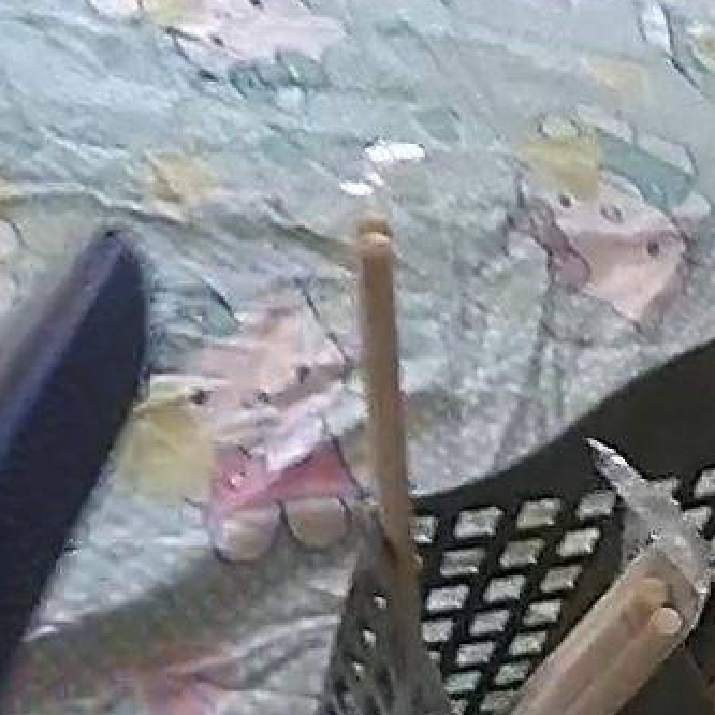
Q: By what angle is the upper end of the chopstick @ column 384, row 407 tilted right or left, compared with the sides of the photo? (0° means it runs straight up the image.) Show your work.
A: Ends: upper column 370, row 213; lower column 402, row 600
Result: left by 5°
